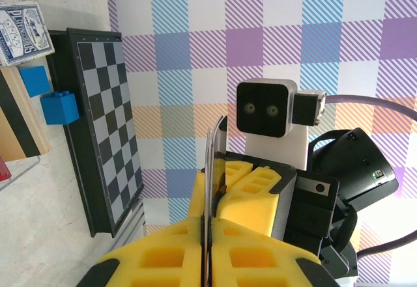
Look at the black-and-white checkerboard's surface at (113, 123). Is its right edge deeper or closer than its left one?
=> Deeper
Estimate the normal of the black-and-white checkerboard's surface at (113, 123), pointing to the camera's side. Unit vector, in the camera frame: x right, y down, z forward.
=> [1.00, -0.02, -0.09]
